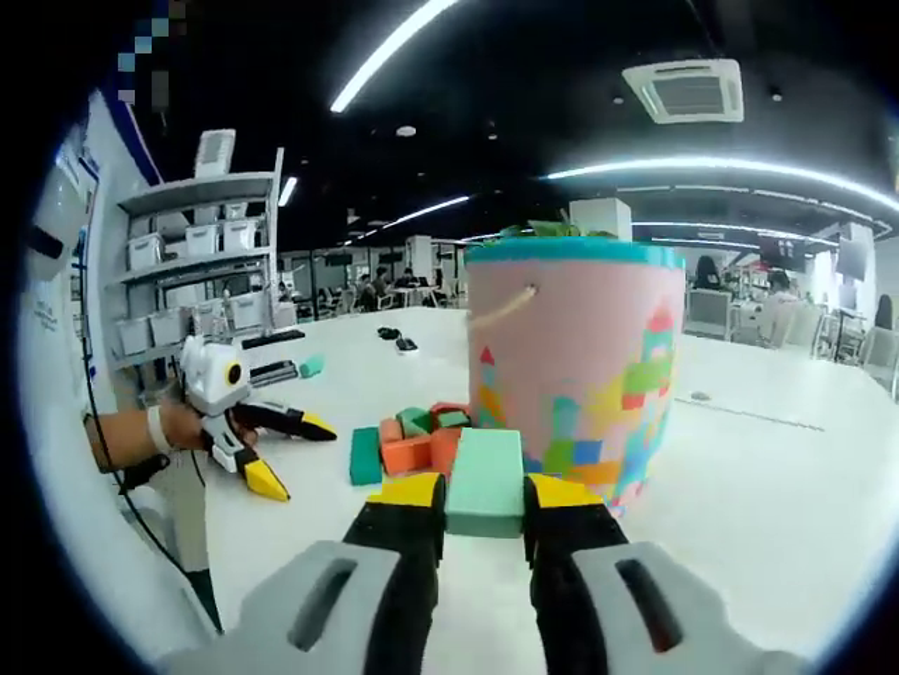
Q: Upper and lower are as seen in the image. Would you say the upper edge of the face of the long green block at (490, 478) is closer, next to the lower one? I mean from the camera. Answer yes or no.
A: no
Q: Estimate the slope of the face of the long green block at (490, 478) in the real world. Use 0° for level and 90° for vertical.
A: 5 degrees
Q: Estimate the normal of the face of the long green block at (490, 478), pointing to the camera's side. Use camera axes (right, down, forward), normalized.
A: [0.00, -0.96, -0.27]
